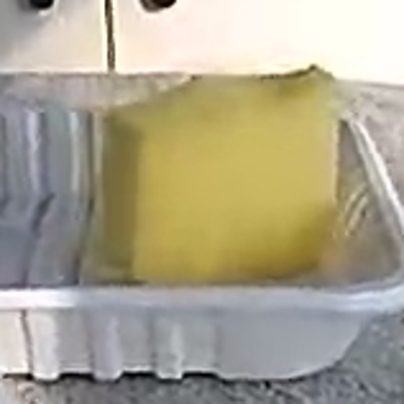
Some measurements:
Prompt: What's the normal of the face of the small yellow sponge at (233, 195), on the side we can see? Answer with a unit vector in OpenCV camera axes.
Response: x=0.41, y=0.27, z=-0.87

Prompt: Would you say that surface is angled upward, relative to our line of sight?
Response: No

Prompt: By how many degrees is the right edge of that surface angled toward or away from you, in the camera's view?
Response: 26° away

